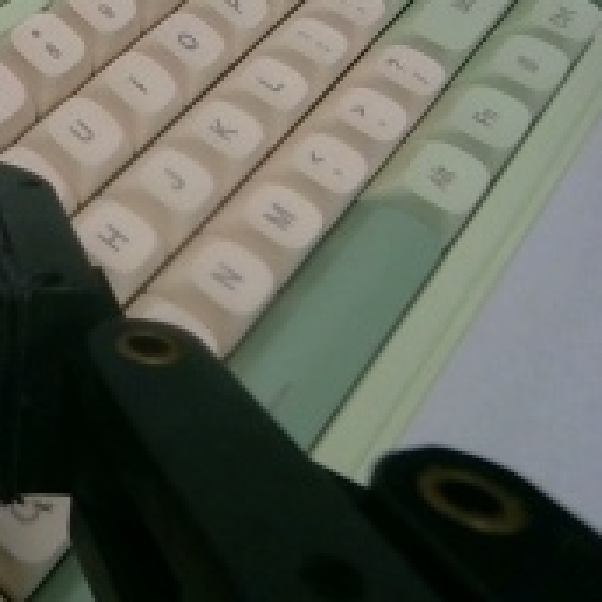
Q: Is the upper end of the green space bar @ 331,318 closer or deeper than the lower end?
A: deeper
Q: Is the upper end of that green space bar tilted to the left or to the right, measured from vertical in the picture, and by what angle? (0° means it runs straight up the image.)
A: 32 degrees to the right
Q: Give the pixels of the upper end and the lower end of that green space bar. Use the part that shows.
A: 400,209 and 264,422
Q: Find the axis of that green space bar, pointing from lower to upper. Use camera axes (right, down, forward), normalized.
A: [0.41, -0.66, 0.63]
